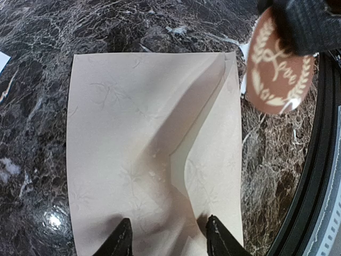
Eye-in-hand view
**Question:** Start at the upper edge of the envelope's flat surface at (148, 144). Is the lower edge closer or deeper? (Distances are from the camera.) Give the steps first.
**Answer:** Normal (right, down, forward): [0.24, -0.24, -0.94]
Result: Closer.

